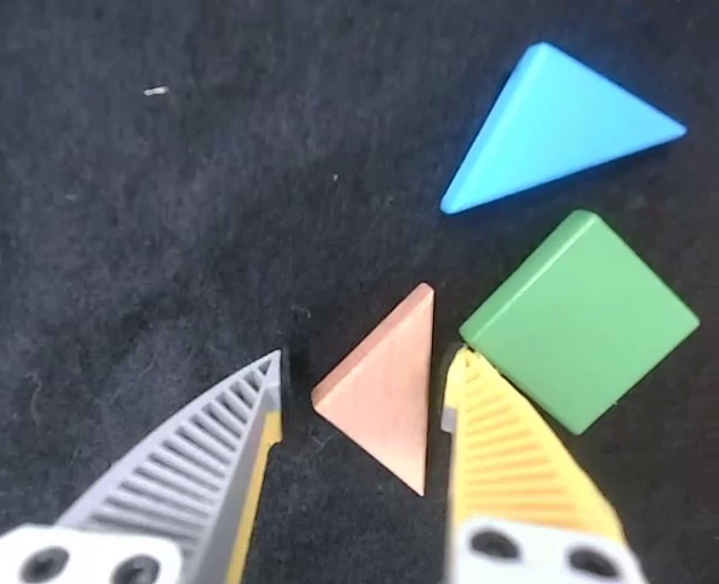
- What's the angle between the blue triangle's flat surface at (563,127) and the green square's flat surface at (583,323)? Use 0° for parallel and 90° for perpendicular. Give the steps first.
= Normal (right, down, forward): x=0.14, y=0.24, z=-0.96
Other normal: x=0.10, y=0.29, z=-0.95
Result: 4°.
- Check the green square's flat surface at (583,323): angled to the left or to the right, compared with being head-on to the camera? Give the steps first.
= Normal (right, down, forward): x=0.10, y=0.29, z=-0.95
Result: Right.
